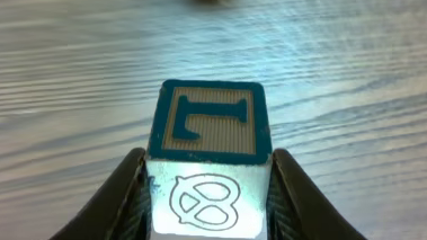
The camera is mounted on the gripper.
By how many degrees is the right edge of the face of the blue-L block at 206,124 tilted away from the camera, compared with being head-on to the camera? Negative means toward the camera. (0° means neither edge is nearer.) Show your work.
Normal (right, down, forward): (0.04, -0.68, -0.73)
Result: 2
